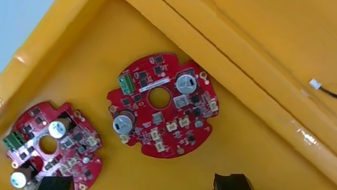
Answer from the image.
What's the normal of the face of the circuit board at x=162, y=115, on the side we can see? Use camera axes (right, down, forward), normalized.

x=-0.04, y=0.24, z=-0.97

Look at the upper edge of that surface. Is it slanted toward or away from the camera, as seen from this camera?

Toward

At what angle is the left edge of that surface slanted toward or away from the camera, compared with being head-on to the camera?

4° away

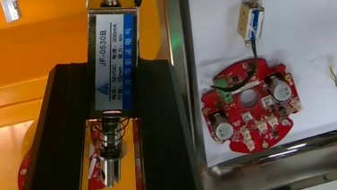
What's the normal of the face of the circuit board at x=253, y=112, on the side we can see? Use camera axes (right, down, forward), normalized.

x=0.20, y=0.51, z=-0.84

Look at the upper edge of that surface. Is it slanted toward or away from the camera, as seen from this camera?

Toward

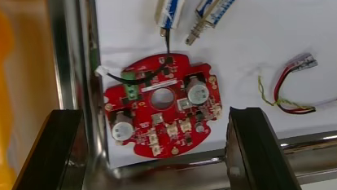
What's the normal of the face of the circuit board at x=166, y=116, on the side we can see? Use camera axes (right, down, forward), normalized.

x=0.15, y=0.51, z=-0.85

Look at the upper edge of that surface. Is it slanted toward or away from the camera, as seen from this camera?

Toward

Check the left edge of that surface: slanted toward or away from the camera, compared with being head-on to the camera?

Toward

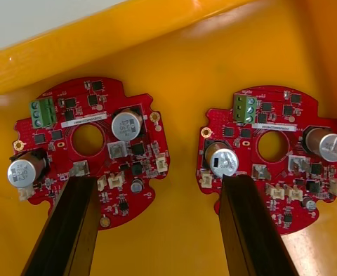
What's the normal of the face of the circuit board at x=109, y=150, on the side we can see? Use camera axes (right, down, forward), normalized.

x=0.01, y=0.25, z=-0.97

